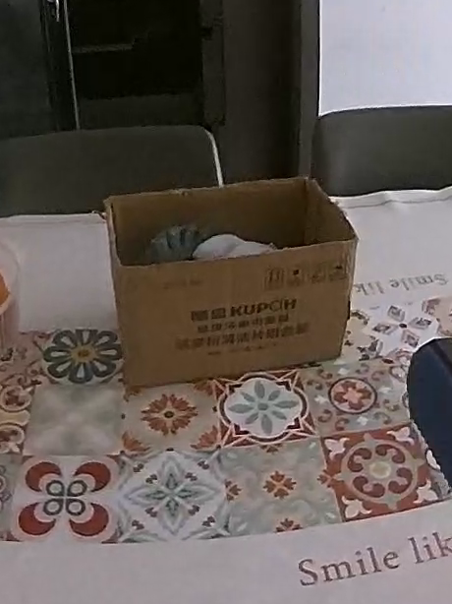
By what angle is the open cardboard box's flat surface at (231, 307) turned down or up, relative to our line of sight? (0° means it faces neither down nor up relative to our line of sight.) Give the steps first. Normal (right, down, forward): (0.20, 0.59, -0.78)
Result: Down by 38°
